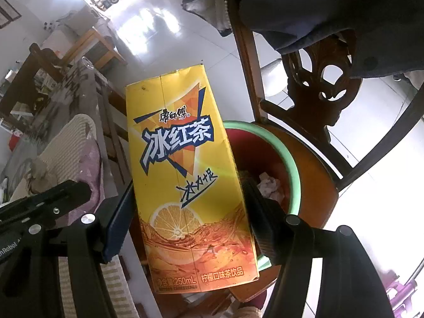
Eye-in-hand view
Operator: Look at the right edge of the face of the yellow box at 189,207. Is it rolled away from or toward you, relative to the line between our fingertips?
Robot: Toward me.
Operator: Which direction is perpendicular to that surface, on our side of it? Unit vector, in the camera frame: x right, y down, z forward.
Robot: (-0.04, -0.25, -0.97)
